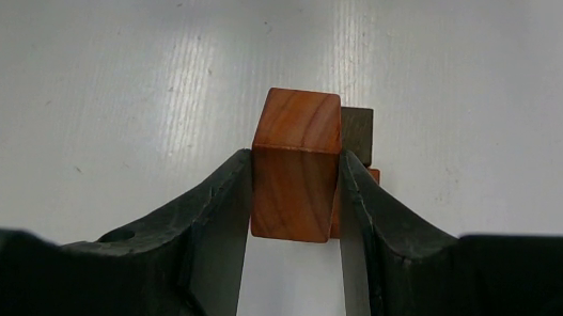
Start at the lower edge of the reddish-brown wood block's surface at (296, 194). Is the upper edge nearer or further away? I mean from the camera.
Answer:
Nearer
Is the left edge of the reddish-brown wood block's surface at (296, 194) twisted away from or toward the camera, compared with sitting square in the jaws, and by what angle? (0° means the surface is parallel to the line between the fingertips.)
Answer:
2° away
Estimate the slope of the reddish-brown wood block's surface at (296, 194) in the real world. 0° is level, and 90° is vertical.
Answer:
43°
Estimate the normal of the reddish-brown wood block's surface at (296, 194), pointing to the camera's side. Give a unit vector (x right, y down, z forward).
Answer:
[-0.10, 0.57, -0.81]
